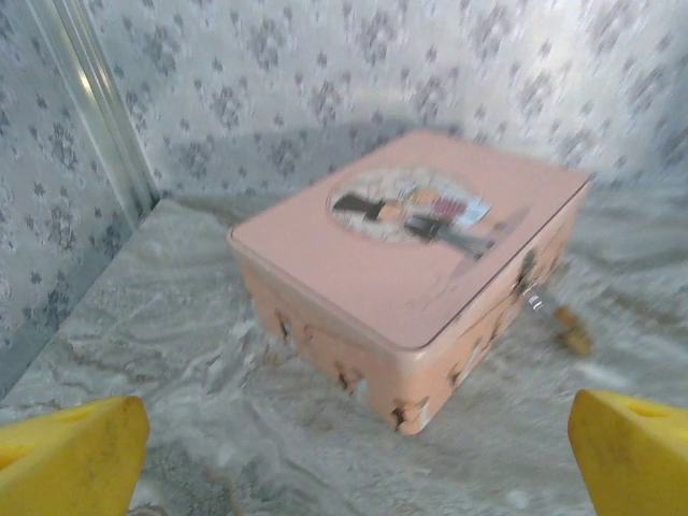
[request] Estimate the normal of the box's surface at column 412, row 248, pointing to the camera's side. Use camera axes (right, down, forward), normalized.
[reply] (-0.05, -0.77, -0.64)
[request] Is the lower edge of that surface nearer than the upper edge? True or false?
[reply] True
